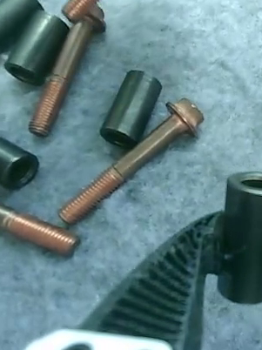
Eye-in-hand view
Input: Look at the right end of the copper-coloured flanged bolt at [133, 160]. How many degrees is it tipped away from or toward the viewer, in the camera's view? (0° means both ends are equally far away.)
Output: 0 deg
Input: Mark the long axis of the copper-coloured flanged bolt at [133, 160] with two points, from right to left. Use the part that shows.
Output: [195, 106] and [64, 220]
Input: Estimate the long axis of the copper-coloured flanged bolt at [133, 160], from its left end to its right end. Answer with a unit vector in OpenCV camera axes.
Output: x=0.73, y=-0.68, z=-0.03
